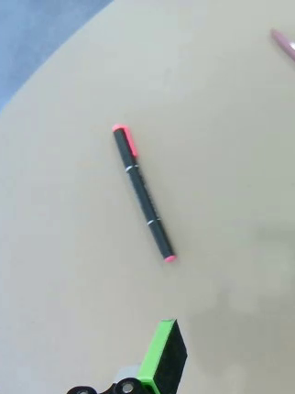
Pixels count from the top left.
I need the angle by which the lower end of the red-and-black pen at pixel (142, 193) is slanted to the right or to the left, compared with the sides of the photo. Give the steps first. Ends: lower (171, 260); upper (117, 124)
Result: right by 22°
